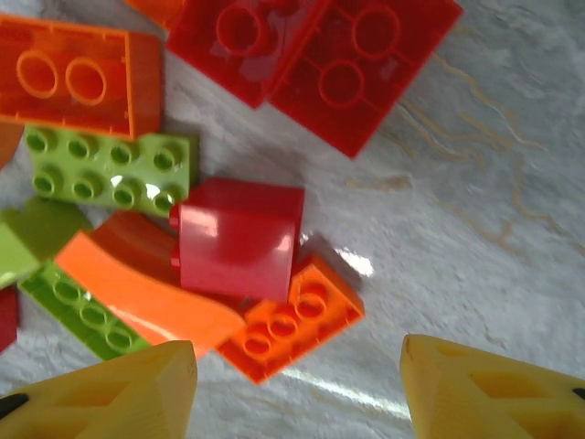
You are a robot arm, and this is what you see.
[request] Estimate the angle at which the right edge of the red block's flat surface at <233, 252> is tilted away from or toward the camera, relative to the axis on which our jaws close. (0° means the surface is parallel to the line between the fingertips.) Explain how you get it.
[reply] Normal (right, down, forward): [-0.11, 0.35, -0.93]
Line between the fingertips: [1.00, -0.02, -0.01]
Result: 6° toward
